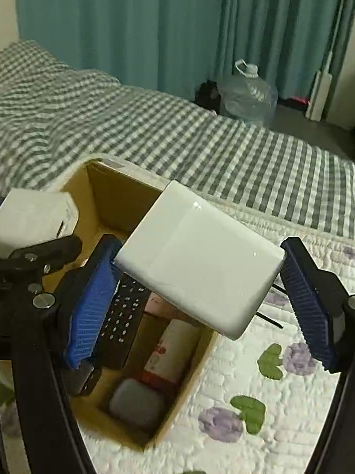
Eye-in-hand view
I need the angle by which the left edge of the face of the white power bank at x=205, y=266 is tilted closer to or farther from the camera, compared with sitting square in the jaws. 8 deg closer to the camera.
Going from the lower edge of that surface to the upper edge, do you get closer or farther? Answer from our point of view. Farther.
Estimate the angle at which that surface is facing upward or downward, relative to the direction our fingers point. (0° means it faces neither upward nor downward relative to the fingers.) 43 deg upward.
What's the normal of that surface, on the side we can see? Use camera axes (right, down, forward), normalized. [0.07, -0.23, -0.97]
